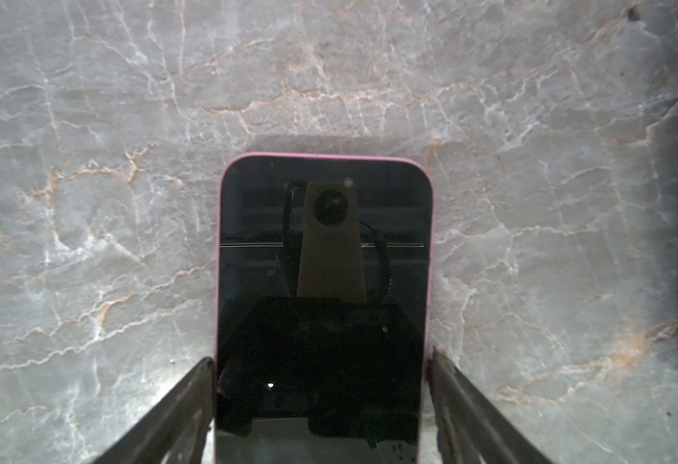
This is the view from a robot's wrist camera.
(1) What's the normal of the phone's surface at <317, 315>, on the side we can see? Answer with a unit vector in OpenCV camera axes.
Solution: x=0.09, y=0.09, z=-0.99
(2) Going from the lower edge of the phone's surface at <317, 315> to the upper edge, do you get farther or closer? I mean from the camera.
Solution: Closer
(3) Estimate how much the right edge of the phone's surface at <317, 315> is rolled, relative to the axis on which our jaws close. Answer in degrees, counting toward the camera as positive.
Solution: -1
